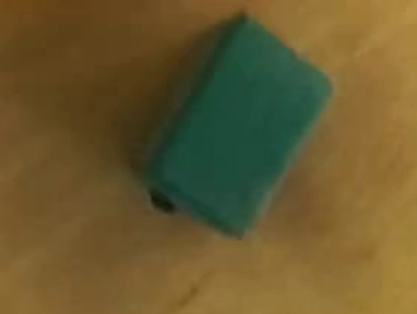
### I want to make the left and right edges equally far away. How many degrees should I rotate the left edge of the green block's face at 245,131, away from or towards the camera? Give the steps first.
Normal (right, down, forward): [0.15, 0.02, -0.99]
Result: Turn it 10 degrees away from the camera.

